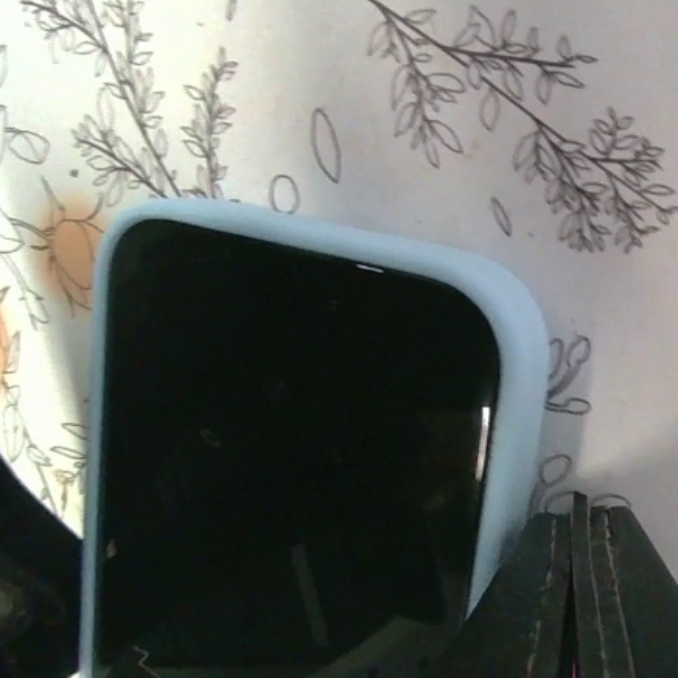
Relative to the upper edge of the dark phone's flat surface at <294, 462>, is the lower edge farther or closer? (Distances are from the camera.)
Farther.
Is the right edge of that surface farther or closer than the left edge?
Closer.
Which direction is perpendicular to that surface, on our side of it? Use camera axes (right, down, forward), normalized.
(-0.56, 0.18, -0.81)
